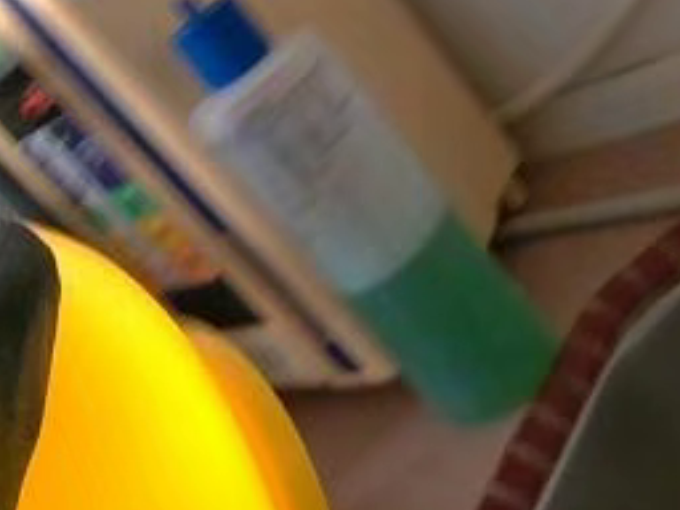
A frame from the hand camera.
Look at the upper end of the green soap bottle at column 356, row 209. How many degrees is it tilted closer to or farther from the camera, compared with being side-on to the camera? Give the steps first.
Ends: upper column 191, row 18; lower column 524, row 403
Axis, lower to upper (right, down, forward): [-0.63, -0.71, -0.32]
Result: 18 deg closer to the camera.
